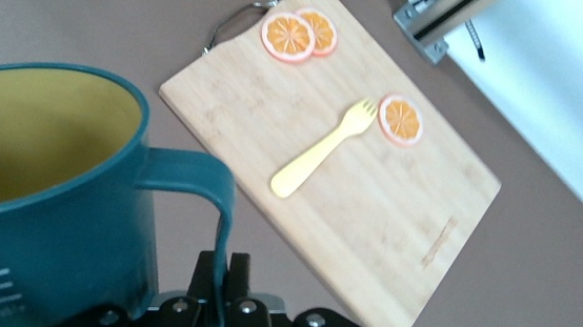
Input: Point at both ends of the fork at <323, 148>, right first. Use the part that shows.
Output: <375, 103> and <273, 191>
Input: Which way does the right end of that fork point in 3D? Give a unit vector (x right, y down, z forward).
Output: x=0.68, y=-0.58, z=0.45
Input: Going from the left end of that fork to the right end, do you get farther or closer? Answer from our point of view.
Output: Farther.
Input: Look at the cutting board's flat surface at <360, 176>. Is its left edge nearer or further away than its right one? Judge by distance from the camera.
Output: Nearer.
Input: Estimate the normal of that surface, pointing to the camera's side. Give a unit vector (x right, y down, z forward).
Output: x=0.40, y=-0.22, z=-0.89
